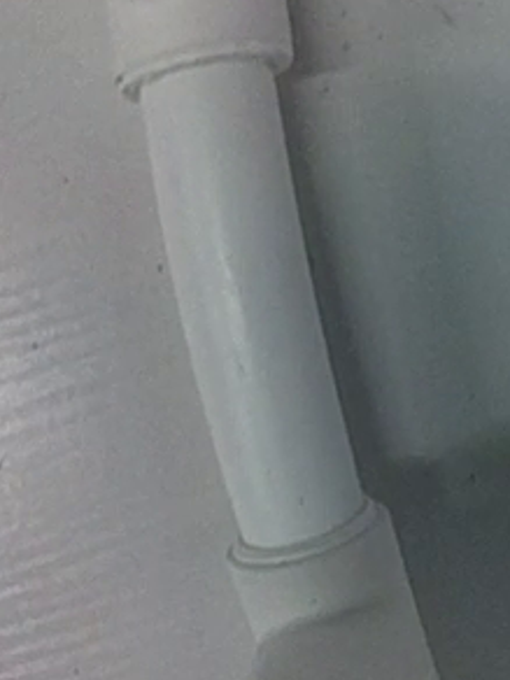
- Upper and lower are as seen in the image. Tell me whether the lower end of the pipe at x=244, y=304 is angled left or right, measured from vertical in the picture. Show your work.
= Ends: lower x=304, y=540; upper x=204, y=63
Result: right
